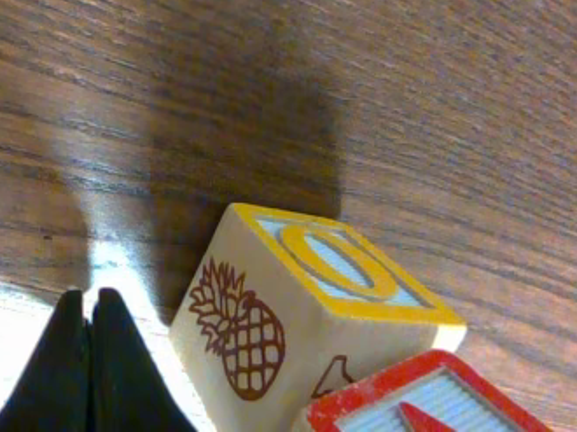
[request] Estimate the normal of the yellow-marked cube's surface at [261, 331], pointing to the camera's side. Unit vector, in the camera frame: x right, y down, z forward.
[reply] x=-0.68, y=-0.14, z=-0.72
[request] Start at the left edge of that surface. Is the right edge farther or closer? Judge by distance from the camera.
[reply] closer
